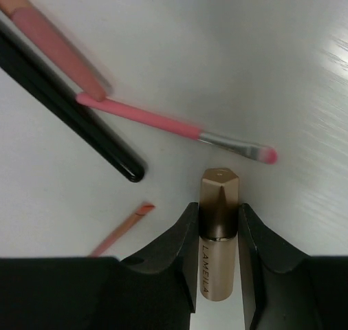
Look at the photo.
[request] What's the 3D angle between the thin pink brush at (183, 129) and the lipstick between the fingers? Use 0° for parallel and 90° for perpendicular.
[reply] 76 deg
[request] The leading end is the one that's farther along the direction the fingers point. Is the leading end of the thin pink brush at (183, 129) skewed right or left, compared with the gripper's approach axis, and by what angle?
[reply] 74 deg left
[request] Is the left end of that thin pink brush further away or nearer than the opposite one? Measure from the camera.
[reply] Further away
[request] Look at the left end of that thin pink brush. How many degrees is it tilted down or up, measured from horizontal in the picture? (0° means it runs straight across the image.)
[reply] 18 deg up
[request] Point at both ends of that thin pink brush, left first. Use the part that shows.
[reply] (76, 95) and (277, 159)
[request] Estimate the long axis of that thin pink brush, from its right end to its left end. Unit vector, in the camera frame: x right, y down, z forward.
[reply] [-0.92, -0.31, 0.23]
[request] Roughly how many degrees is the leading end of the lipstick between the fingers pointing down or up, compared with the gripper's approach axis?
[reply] 61 deg up
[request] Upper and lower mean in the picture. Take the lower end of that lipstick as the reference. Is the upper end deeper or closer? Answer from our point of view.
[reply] Closer
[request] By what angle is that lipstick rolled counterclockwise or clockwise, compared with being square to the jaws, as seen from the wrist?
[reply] 3 deg clockwise
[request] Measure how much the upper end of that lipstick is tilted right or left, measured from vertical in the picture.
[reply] 2 deg right
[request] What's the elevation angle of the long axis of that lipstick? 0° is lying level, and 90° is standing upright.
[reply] 8 deg
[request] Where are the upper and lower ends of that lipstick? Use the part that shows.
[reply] (220, 168) and (215, 300)
